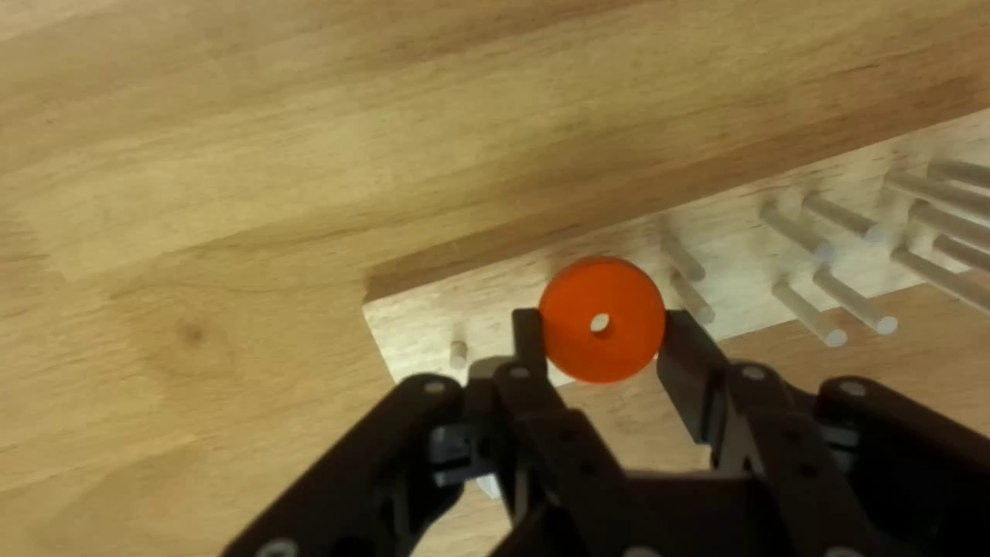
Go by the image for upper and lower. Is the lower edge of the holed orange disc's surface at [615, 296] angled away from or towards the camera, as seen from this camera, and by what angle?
2° away from the camera
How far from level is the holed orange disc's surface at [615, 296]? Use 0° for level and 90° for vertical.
21°
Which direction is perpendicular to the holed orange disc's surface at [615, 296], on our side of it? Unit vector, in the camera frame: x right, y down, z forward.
(-0.05, 0.00, -1.00)
